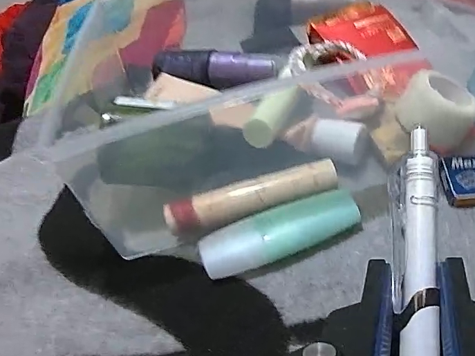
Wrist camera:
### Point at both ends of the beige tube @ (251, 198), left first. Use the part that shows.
(167, 227) and (335, 169)

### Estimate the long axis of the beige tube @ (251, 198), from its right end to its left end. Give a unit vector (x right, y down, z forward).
x=-0.95, y=0.31, z=0.09

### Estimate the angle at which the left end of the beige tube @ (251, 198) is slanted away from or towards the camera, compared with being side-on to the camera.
Away from the camera by 4°

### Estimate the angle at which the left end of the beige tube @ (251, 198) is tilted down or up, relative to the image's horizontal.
Down by 19°

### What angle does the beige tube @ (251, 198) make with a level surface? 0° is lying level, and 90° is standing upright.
5°

